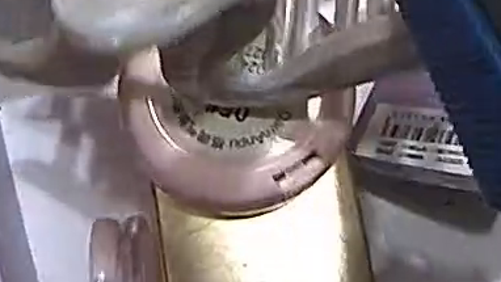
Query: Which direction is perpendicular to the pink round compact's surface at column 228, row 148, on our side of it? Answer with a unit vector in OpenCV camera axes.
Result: [0.04, 0.00, -1.00]
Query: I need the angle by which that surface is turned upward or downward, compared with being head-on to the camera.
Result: 0 deg
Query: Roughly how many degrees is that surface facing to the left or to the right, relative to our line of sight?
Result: 1 deg to the right
